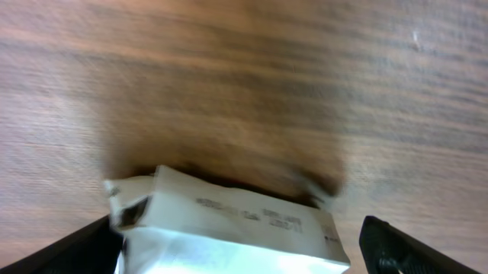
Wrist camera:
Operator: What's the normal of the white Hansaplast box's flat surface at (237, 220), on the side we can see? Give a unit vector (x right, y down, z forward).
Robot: x=0.43, y=-0.70, z=-0.57
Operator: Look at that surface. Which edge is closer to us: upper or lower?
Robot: lower
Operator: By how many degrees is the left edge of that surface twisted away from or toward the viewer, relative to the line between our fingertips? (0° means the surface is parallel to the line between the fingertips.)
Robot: 25° toward
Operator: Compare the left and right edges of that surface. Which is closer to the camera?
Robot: left
